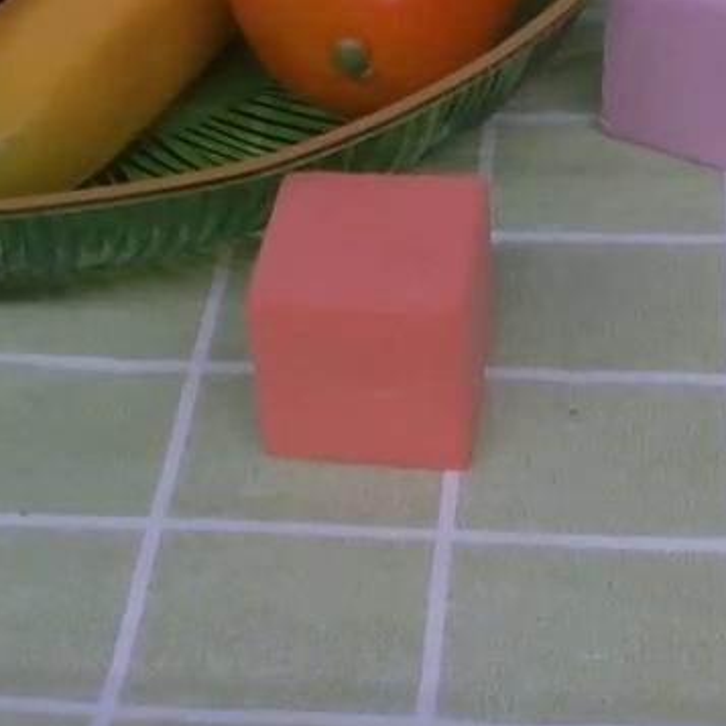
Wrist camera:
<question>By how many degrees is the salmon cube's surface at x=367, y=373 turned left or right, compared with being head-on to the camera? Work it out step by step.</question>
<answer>Normal (right, down, forward): x=-0.15, y=0.65, z=-0.74
Result: 11 deg left</answer>
